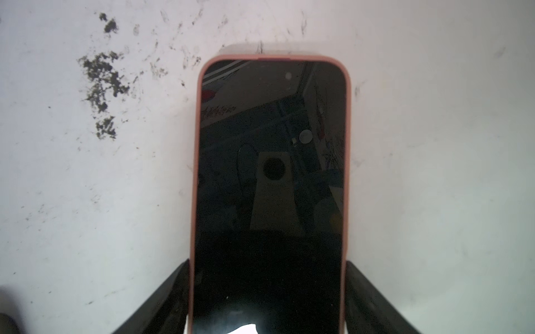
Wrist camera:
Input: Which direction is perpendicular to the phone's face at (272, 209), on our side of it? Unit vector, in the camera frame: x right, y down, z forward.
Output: x=-0.01, y=-0.05, z=-1.00
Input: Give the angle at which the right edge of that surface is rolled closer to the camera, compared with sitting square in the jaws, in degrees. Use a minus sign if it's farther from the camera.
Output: 1
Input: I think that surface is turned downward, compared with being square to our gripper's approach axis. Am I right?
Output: nope
